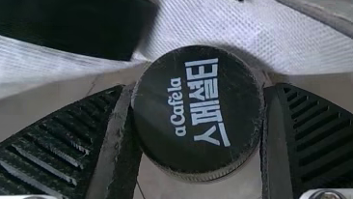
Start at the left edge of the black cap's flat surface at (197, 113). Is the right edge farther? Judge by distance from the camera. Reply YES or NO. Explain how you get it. Normal (right, down, forward): [-0.21, -0.14, -0.97]
Result: NO
